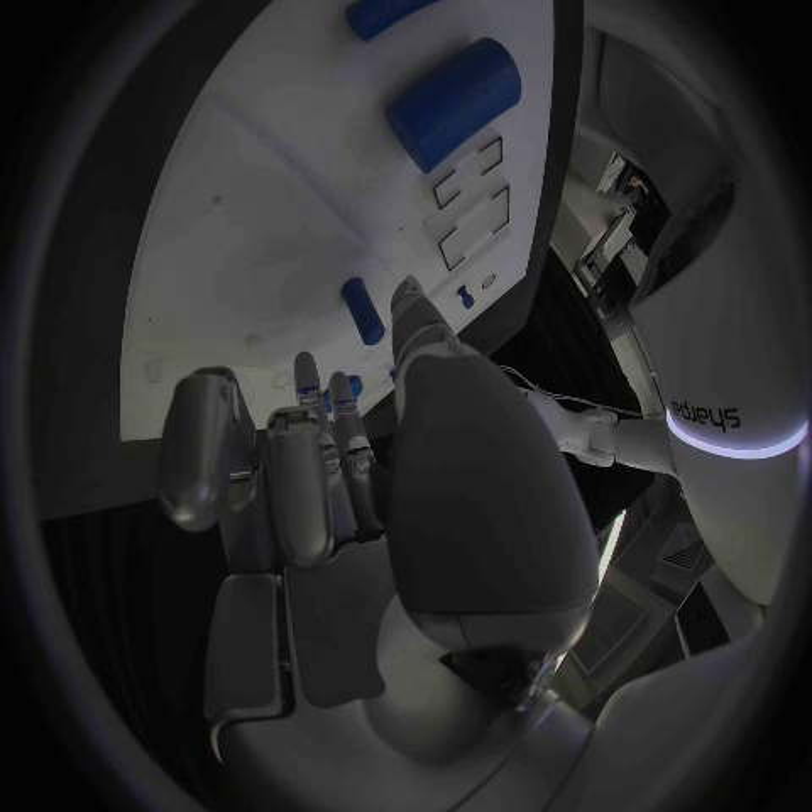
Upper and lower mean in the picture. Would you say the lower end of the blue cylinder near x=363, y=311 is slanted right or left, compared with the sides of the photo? right
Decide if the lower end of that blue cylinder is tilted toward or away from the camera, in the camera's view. toward the camera
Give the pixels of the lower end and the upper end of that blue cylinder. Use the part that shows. x=378, y=341 and x=348, y=281
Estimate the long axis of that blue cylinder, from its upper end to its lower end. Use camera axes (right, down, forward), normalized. [0.51, 0.85, -0.11]
